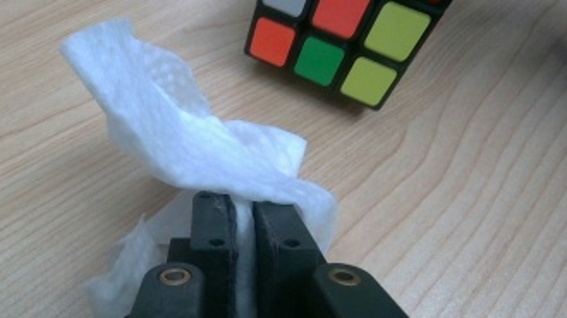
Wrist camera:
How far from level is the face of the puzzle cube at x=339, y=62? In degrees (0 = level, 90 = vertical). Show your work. Normal (right, down, forward): [-0.31, 0.57, -0.76]
Up: [0.26, -0.59, -0.77]
Result: 80°
